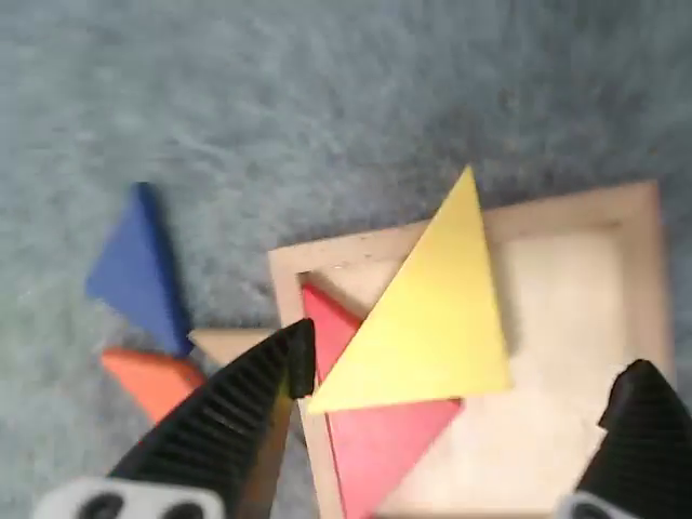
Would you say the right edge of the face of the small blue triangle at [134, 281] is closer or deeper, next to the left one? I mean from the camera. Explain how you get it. Normal (right, down, forward): (-0.20, 0.21, -0.96)
Result: Closer
